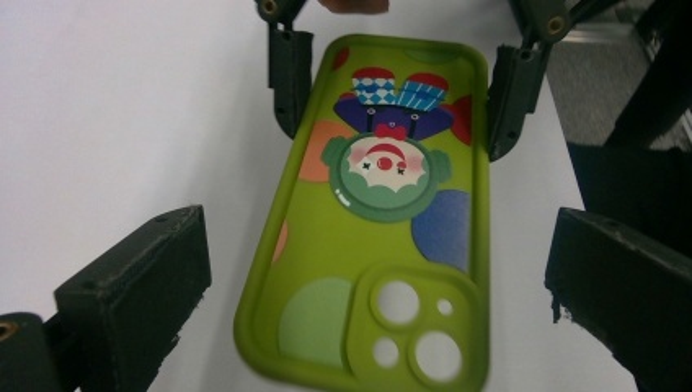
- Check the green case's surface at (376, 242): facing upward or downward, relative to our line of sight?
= up
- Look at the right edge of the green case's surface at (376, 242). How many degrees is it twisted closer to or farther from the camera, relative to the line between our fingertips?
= closer by 5°
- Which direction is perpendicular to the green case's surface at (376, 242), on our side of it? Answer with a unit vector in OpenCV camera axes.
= (-0.08, -0.49, -0.87)
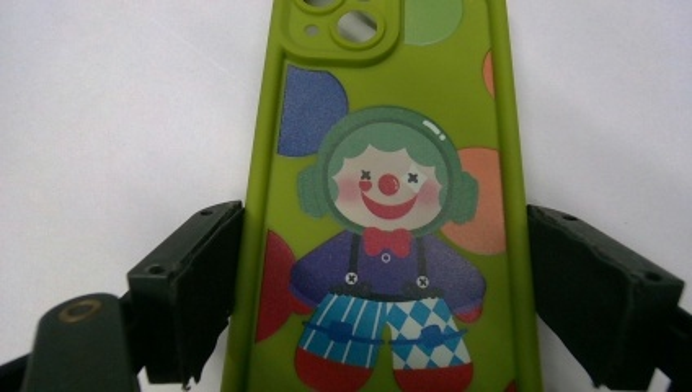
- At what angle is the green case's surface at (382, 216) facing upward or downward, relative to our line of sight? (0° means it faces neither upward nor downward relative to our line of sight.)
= up by 13°
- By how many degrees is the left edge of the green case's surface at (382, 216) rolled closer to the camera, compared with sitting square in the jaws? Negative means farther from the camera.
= 0
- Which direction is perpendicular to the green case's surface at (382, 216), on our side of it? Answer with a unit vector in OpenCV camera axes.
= (0.00, -0.29, -0.96)
